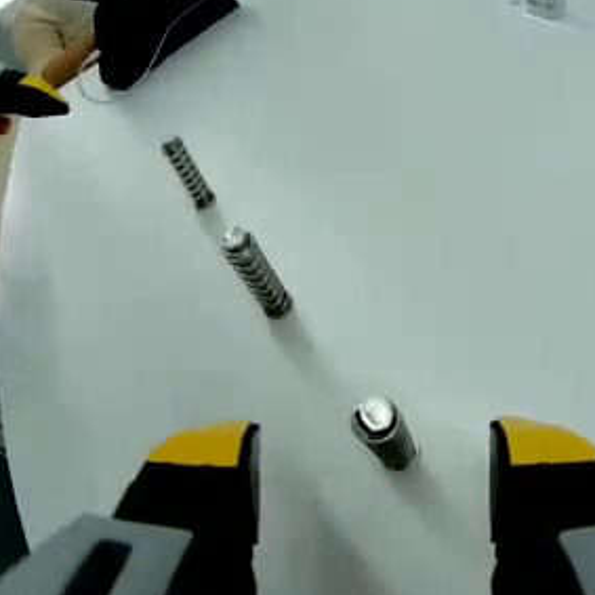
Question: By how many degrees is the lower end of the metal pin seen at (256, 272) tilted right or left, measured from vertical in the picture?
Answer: 33 degrees right

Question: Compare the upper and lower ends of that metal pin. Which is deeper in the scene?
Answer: lower

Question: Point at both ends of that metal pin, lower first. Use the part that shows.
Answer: (283, 314) and (228, 230)

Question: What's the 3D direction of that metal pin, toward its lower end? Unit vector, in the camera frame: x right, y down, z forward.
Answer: [0.32, 0.53, 0.78]

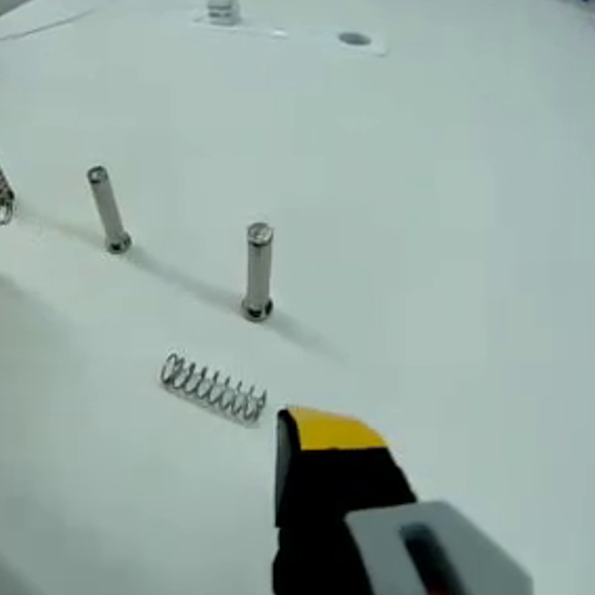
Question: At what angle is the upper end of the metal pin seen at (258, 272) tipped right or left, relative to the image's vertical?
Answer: 3 degrees right

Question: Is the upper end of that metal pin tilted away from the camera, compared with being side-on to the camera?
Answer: no

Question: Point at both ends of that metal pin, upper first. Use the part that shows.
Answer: (260, 223) and (255, 320)

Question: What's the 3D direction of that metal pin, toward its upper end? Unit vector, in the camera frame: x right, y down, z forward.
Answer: [0.10, -0.58, -0.81]

